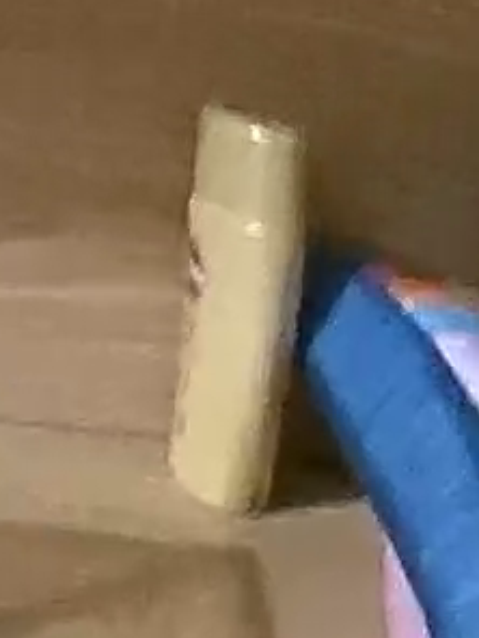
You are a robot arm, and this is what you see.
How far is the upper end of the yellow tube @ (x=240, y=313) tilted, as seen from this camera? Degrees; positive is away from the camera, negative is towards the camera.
-18
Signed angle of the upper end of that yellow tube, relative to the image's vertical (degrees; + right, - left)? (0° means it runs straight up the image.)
6
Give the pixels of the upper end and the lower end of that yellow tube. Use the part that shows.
(x=255, y=111) and (x=215, y=515)
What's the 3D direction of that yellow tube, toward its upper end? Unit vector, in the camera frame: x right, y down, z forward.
(0.15, -0.94, -0.31)
